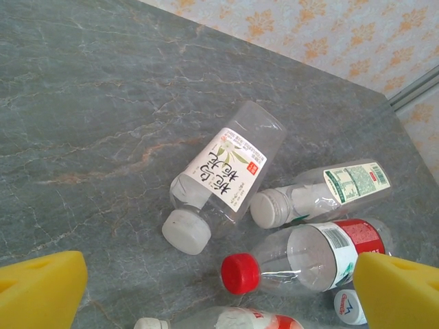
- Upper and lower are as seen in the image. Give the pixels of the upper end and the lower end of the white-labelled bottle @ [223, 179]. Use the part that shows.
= [267, 111] and [177, 248]
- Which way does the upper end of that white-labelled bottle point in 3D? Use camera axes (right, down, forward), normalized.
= x=0.46, y=-0.65, z=0.61
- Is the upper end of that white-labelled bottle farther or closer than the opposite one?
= farther
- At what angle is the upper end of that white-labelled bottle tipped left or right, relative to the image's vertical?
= right by 33 degrees
